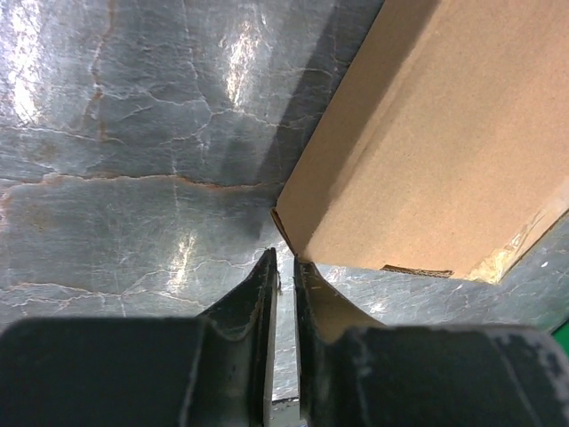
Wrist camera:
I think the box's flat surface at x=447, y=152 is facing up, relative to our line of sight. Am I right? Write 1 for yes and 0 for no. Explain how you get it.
Normal (right, down, forward): [0.28, 0.57, -0.77]
Result: 0
